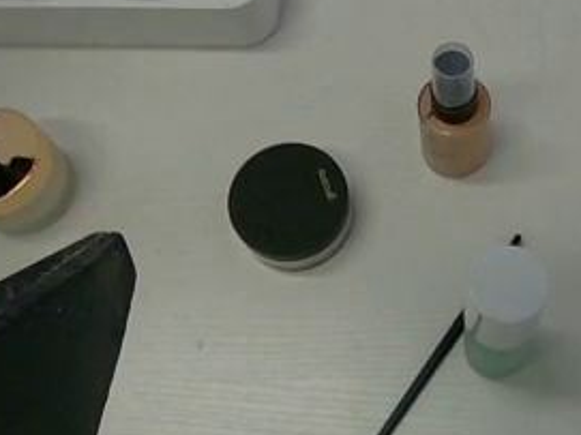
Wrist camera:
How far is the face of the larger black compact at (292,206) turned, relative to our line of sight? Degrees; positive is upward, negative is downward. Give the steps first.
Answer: Normal (right, down, forward): x=-0.20, y=-0.26, z=-0.95
Result: 16
